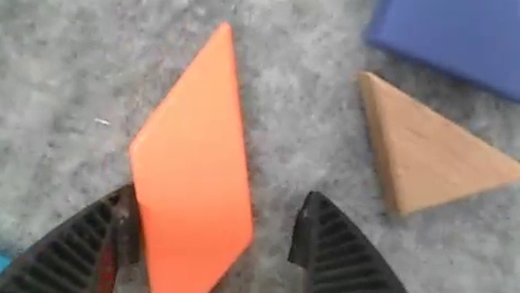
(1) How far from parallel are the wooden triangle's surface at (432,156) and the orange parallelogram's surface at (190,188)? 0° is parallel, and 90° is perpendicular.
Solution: 2°
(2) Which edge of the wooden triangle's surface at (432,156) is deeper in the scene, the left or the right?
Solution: the right edge
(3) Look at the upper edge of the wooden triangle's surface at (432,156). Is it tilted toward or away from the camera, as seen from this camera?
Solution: toward
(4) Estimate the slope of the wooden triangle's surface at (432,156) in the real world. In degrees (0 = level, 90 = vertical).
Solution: 3°
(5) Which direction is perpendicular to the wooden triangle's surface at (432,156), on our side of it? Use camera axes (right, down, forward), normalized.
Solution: [0.20, 0.17, -0.96]
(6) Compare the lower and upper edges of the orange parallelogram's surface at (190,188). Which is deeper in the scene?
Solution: the lower edge
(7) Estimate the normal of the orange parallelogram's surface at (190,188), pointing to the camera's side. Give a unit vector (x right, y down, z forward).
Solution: [0.23, 0.17, -0.96]
